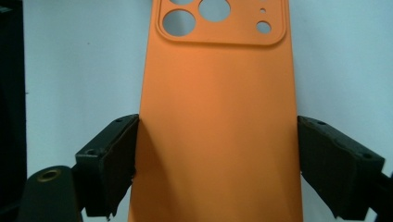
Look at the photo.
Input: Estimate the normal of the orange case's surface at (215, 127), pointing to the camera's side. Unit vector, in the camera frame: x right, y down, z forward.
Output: x=-0.02, y=-0.22, z=-0.97
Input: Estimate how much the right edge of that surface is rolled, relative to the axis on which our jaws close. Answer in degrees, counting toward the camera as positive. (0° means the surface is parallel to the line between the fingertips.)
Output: 1
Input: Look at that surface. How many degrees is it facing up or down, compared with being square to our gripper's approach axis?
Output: Up by 31°.
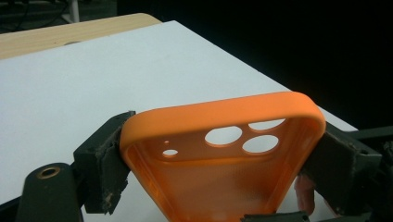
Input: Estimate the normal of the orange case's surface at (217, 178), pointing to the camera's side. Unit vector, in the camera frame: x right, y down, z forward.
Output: x=0.06, y=0.62, z=-0.78
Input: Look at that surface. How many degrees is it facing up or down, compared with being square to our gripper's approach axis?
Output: Down by 21°.
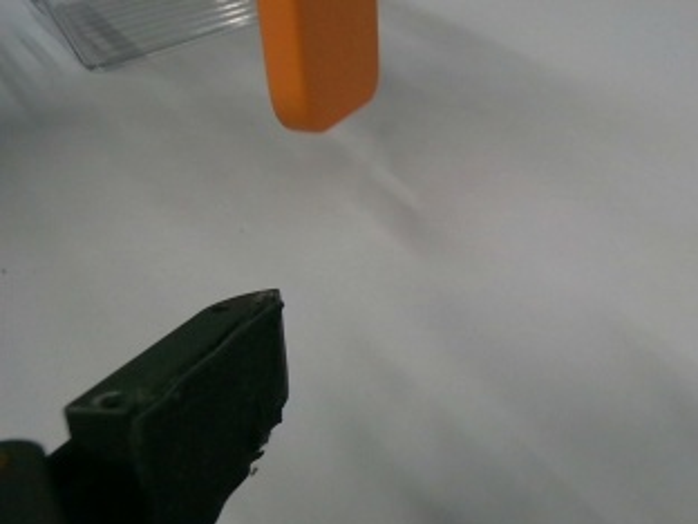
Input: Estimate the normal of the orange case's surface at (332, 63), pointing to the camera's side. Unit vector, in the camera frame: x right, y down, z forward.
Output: x=0.83, y=0.17, z=-0.53
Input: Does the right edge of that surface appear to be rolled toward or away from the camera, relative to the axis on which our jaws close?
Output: Away from the camera.
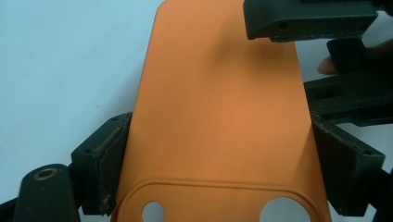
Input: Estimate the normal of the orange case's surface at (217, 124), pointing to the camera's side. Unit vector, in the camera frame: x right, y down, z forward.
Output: x=-0.01, y=-0.37, z=-0.93
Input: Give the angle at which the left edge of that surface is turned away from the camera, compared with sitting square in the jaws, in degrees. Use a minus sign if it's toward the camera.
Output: 1
